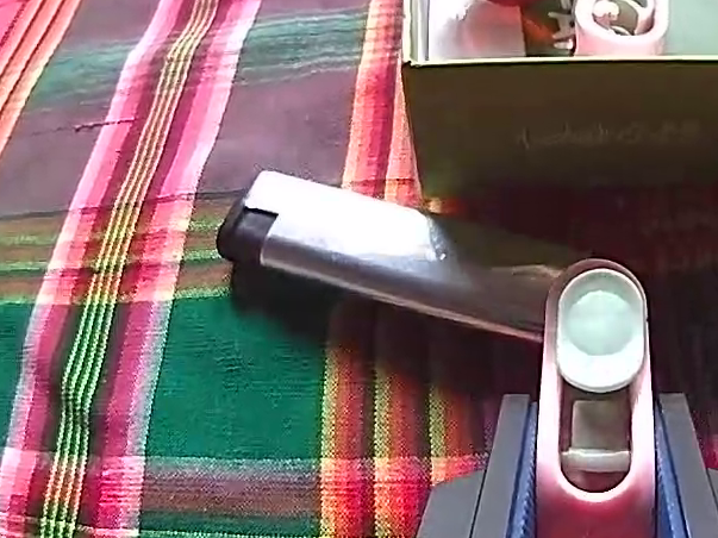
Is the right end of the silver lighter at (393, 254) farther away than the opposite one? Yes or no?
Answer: no
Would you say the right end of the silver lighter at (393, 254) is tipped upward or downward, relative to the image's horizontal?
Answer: downward
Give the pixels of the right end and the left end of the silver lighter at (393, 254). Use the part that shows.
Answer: (563, 304) and (226, 202)
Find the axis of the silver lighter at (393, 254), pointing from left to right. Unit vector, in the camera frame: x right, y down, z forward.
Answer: x=0.88, y=0.27, z=-0.38
